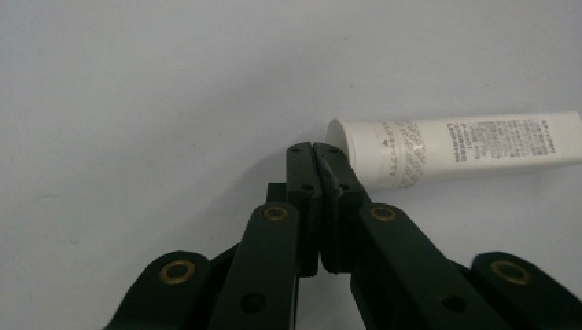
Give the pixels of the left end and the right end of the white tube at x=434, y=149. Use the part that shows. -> x=327, y=157 and x=581, y=139
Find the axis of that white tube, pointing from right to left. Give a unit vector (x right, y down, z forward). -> (-0.99, 0.07, -0.13)
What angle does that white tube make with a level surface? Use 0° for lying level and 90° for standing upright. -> 2 deg
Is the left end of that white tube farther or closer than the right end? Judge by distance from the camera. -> closer
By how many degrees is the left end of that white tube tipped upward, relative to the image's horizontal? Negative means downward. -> -4
